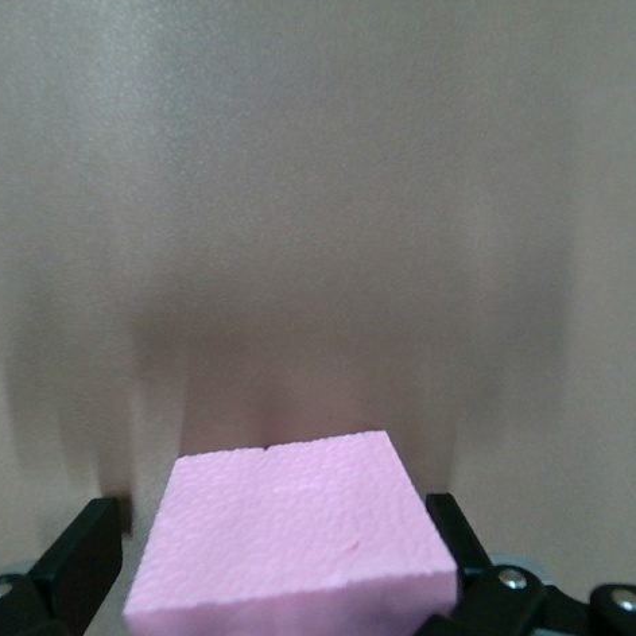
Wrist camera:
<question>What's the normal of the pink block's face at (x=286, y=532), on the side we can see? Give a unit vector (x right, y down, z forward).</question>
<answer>x=-0.08, y=-0.97, z=-0.25</answer>
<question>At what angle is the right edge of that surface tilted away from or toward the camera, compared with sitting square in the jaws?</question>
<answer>toward by 4 degrees</answer>
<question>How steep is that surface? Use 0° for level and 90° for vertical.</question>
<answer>87 degrees</answer>
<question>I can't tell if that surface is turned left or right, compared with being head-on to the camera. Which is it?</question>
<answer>left</answer>
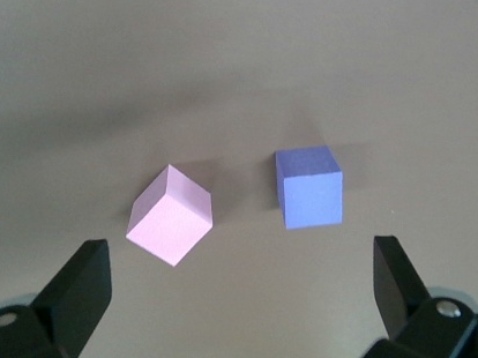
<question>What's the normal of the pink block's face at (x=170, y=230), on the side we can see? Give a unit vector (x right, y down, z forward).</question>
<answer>x=0.07, y=0.46, z=-0.89</answer>
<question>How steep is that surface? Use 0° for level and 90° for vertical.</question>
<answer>2 degrees</answer>
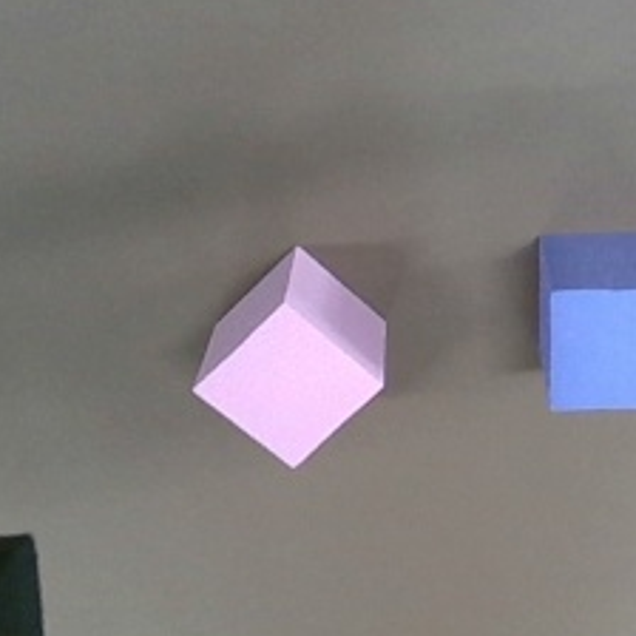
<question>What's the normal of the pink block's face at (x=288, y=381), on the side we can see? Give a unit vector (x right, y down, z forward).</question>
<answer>x=-0.10, y=0.43, z=-0.90</answer>
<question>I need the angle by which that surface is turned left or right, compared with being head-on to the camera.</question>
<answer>left by 8 degrees</answer>
